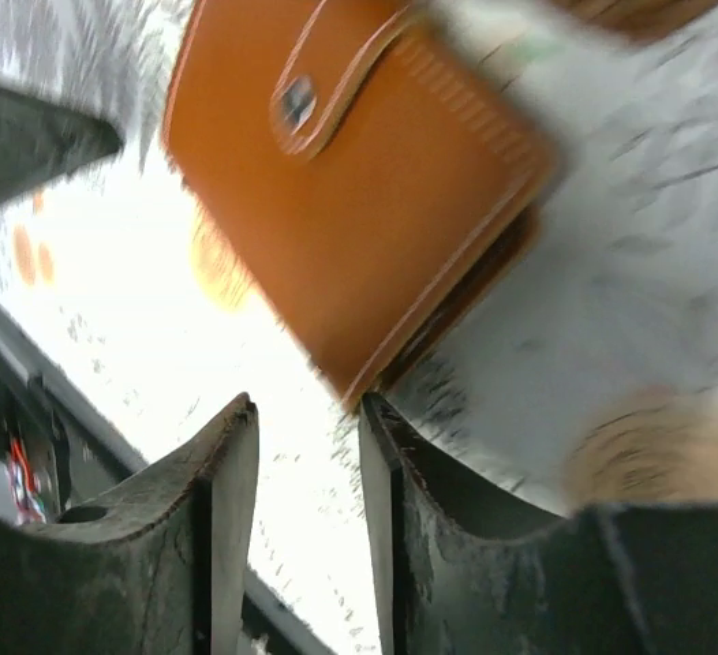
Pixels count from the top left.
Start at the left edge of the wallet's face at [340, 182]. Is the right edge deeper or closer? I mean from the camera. closer
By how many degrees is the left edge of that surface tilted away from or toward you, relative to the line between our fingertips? away by 44°
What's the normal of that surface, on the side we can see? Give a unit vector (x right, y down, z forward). x=-0.64, y=0.20, z=-0.74
